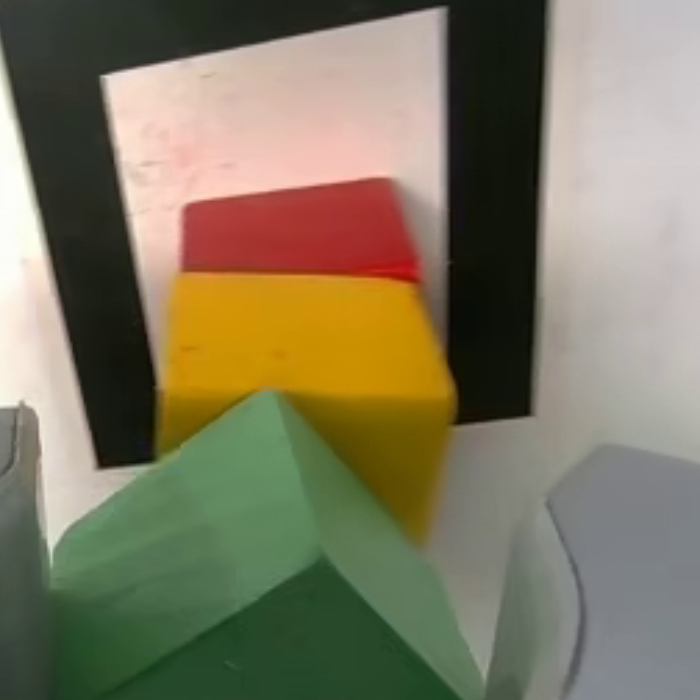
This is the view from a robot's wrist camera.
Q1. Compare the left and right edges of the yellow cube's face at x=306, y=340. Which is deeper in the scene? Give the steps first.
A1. Normal (right, down, forward): [0.11, -0.89, -0.44]
Result: Right.

